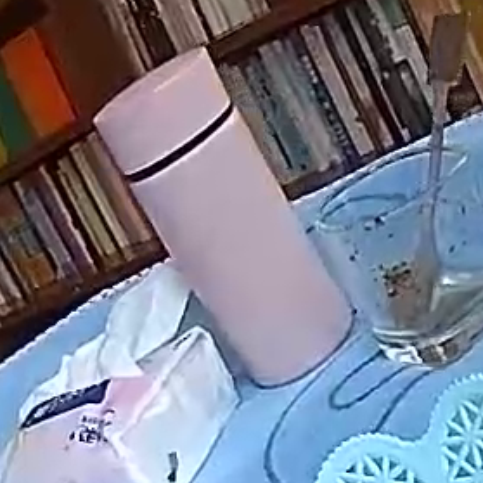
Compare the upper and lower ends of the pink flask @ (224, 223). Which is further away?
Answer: Lower.
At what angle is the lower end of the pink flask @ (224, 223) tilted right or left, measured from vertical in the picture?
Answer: 28° right.
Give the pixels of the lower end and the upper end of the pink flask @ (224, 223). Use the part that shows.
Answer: (307, 372) and (149, 71)
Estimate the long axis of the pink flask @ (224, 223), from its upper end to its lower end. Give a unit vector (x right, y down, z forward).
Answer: [0.48, 0.82, 0.31]
